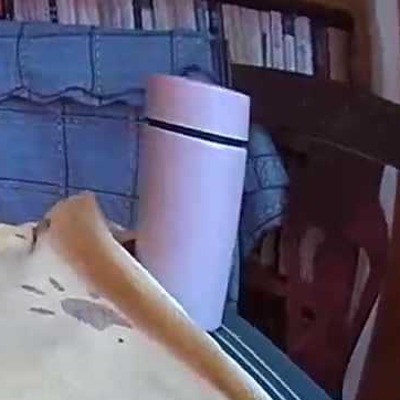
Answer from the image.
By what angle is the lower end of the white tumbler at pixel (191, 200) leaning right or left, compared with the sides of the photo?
0°

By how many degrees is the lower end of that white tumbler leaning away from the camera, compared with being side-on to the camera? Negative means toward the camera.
13

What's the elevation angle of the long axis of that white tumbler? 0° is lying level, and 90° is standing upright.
84°

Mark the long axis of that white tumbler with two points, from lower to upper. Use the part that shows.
(186, 325) and (185, 77)

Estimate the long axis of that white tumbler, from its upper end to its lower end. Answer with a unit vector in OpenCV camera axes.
(-0.09, 0.97, 0.21)

